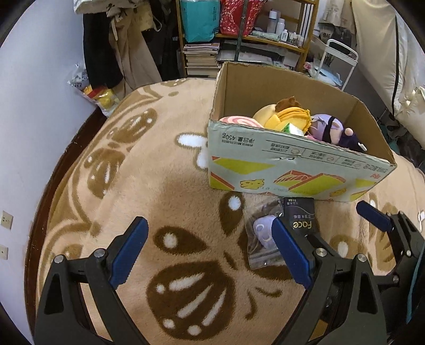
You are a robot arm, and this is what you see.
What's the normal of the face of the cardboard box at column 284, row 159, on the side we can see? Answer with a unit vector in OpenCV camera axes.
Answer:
(-0.14, 0.86, -0.49)
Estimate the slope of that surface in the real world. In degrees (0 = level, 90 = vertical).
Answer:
89 degrees
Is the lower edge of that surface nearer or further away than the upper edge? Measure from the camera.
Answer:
further away
